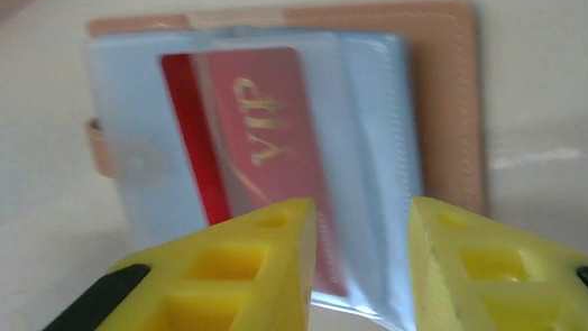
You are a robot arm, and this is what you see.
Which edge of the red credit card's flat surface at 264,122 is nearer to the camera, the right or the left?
right
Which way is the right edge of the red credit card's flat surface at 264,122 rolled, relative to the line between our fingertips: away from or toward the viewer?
toward
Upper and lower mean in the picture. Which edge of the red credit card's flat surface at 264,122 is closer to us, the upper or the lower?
upper
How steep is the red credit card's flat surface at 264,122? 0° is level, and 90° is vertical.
1°
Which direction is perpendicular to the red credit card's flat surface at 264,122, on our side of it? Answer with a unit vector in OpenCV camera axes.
x=-0.55, y=0.44, z=-0.71
